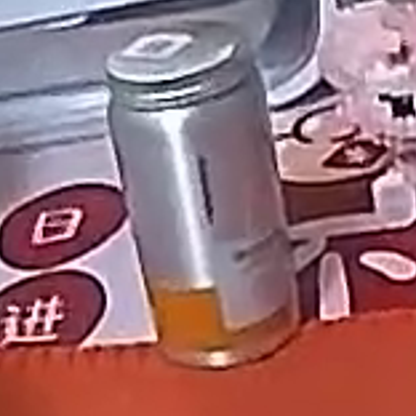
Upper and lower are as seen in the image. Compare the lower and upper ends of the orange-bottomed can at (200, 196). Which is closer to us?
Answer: upper
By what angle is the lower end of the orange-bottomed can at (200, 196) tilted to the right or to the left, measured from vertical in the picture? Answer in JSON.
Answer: {"direction": "right", "degrees": 11}
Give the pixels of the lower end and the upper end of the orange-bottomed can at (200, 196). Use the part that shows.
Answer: (233, 365) and (170, 28)
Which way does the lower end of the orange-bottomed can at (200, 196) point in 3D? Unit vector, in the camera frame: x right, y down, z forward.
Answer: x=0.18, y=0.89, z=0.42
